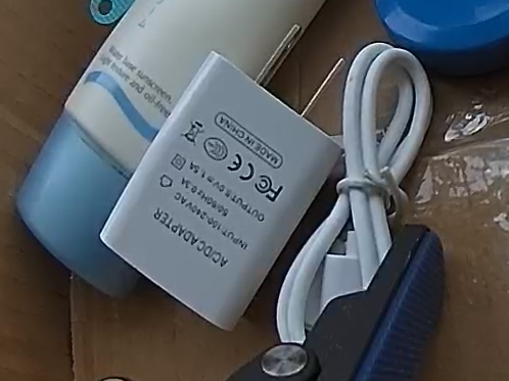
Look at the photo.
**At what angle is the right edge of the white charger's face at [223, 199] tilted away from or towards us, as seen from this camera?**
towards by 7 degrees

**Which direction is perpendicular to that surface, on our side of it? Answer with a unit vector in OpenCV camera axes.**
[-0.07, 0.02, -1.00]

